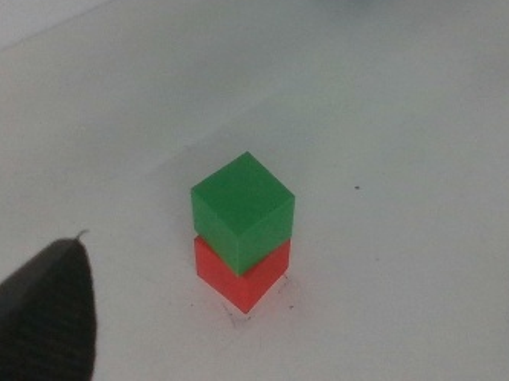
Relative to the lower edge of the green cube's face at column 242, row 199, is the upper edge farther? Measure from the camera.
Yes
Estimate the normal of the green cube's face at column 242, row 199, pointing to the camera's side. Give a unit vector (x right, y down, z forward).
x=0.04, y=-0.55, z=-0.83
